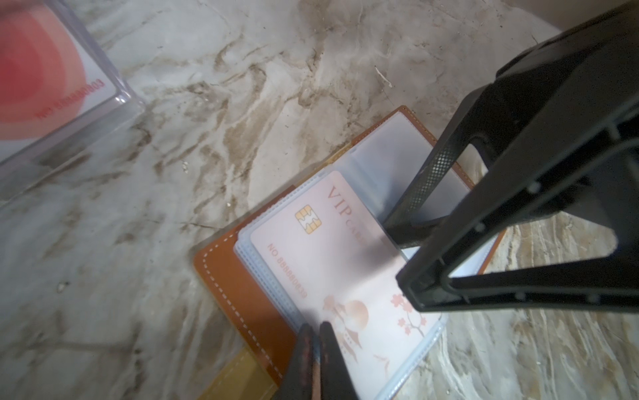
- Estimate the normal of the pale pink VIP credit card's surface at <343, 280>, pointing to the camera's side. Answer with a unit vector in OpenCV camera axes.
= x=0.21, y=-0.28, z=-0.94
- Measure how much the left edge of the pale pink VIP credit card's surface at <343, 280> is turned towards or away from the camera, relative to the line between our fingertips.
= 10 degrees towards
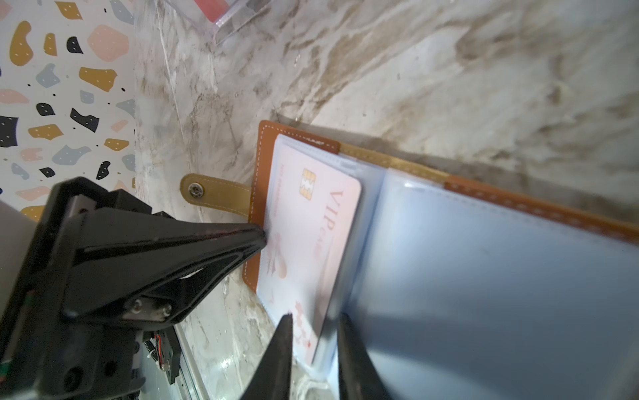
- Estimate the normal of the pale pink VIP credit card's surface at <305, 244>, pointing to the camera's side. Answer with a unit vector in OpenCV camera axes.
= x=-0.73, y=0.05, z=-0.68
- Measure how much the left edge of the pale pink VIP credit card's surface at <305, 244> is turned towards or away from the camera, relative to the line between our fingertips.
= 49 degrees away
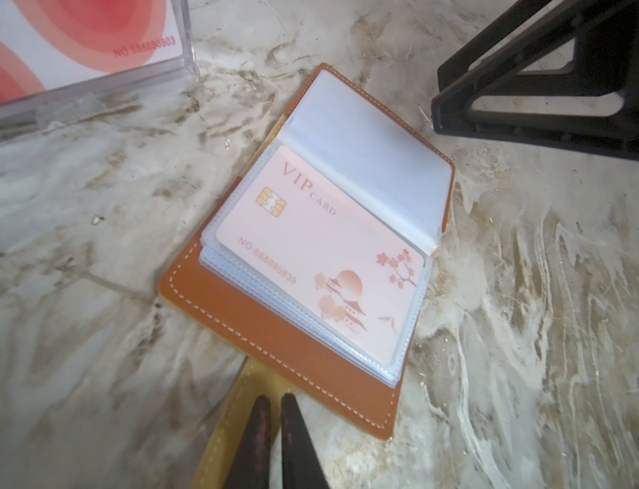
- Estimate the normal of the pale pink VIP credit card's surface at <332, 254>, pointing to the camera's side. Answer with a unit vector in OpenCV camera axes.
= x=0.43, y=-0.33, z=-0.84
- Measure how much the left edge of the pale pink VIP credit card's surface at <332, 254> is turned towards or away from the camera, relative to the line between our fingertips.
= 16 degrees towards
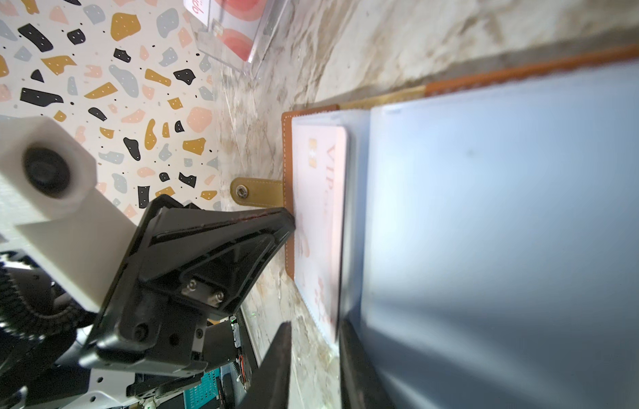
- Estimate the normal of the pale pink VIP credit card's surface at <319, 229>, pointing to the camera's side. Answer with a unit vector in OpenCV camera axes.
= x=-0.91, y=0.10, z=-0.40
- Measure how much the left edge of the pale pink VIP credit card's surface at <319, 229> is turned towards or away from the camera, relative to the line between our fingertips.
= 67 degrees away
